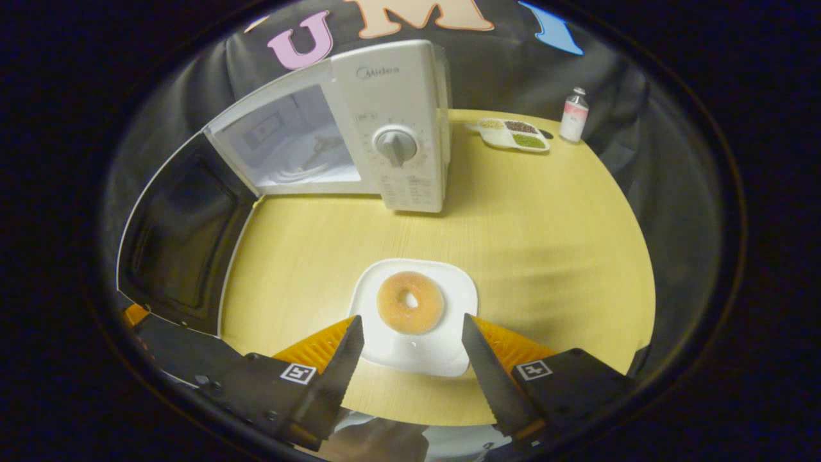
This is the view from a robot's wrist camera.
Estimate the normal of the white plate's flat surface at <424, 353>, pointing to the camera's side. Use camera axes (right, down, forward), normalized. [-0.23, -0.49, -0.84]
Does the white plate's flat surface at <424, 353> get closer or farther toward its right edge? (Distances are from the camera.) Closer.
